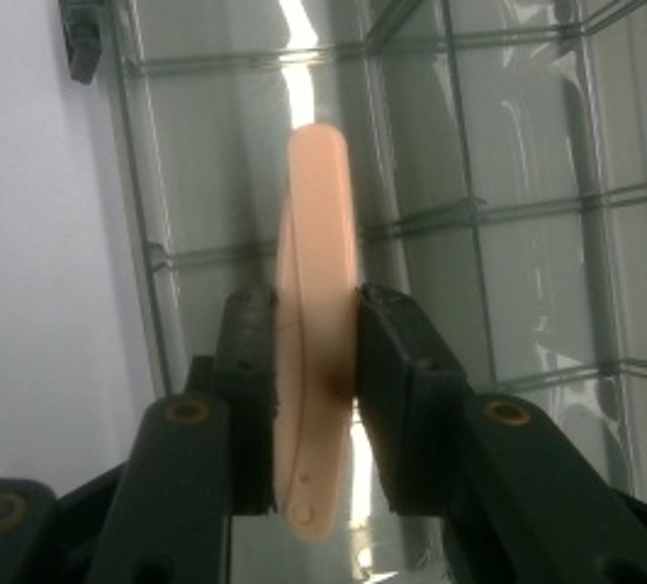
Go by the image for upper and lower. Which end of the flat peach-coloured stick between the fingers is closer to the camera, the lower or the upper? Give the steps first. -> Ends: upper 324,122; lower 305,539
Axis, lower to upper (right, down, forward): x=0.05, y=-0.99, z=-0.14
Result: upper
